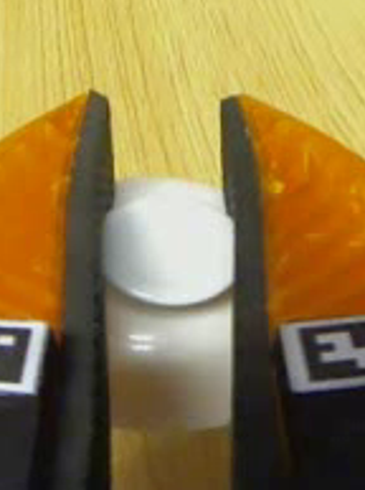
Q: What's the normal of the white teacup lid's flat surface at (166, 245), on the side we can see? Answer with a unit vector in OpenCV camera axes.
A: [-0.06, -0.61, -0.79]
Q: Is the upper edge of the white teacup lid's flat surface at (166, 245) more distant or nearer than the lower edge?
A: More distant.
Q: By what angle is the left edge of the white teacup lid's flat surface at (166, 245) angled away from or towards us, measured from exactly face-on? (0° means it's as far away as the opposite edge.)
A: Away by 5°.
